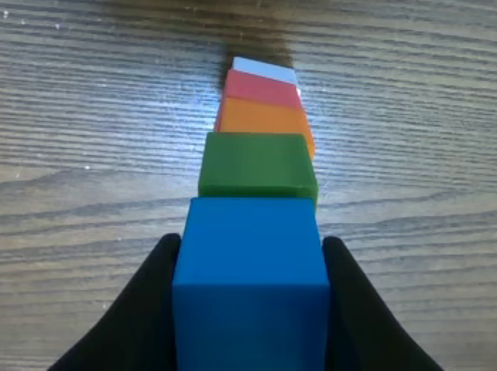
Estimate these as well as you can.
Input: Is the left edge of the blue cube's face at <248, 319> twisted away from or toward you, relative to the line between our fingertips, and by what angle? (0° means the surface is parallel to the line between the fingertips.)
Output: 2 deg toward
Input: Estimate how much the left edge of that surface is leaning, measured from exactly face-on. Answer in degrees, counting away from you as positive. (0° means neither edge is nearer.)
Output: -1
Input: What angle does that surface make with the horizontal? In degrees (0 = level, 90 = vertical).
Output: 6 deg
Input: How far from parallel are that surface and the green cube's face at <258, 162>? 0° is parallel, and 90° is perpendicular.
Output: 78 deg
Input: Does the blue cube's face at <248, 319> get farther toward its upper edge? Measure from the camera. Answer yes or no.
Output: no
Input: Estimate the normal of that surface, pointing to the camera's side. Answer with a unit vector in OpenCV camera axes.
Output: [0.02, 0.41, -0.91]
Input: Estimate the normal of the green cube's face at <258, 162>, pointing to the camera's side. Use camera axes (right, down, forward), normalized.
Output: [0.03, -0.80, -0.59]
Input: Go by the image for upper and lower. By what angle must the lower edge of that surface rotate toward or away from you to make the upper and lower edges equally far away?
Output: turn it 56 deg away from me
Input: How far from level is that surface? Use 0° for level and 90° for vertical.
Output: 84 deg
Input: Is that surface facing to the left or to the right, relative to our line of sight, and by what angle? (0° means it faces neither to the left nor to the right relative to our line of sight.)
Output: 5 deg right
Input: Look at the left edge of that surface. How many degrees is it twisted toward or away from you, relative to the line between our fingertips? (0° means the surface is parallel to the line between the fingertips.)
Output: 1 deg toward
